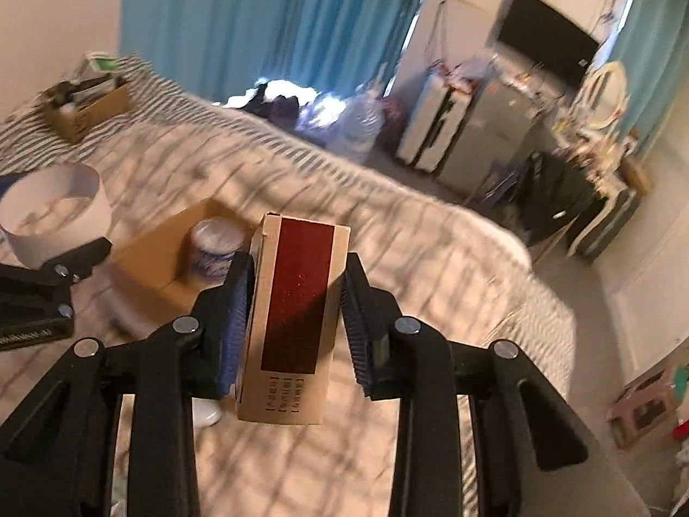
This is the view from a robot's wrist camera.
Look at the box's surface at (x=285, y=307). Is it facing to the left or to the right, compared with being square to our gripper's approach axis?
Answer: Right.
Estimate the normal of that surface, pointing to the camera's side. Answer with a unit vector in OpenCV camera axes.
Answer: (0.30, 0.02, -0.95)
